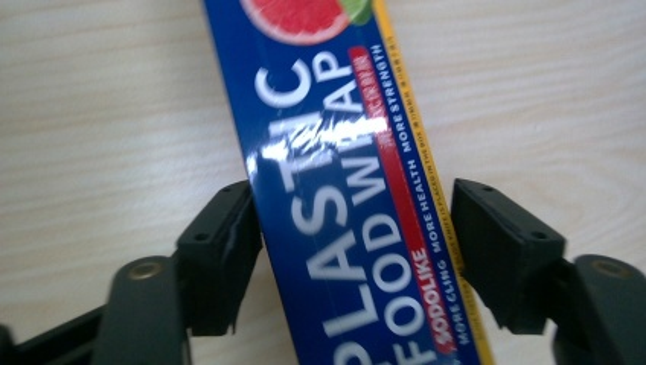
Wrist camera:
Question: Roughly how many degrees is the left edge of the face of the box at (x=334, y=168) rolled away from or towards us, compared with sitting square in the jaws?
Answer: 1° towards.

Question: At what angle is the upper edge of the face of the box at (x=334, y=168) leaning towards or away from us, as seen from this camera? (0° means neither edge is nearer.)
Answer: 8° away.

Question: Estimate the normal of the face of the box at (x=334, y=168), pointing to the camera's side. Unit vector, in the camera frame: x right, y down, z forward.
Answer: x=0.02, y=-0.10, z=-1.00

